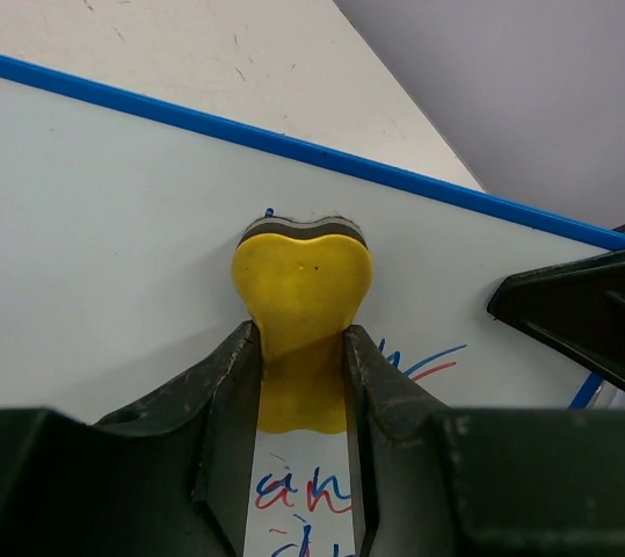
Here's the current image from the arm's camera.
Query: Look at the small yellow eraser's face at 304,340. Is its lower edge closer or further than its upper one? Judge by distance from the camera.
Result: further
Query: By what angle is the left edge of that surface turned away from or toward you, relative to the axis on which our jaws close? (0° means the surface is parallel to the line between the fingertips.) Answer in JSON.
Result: {"direction": "toward", "degrees": 4}
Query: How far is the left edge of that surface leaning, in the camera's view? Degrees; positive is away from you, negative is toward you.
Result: -3
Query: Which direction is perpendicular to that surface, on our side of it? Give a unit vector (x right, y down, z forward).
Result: (0.05, 0.42, -0.91)
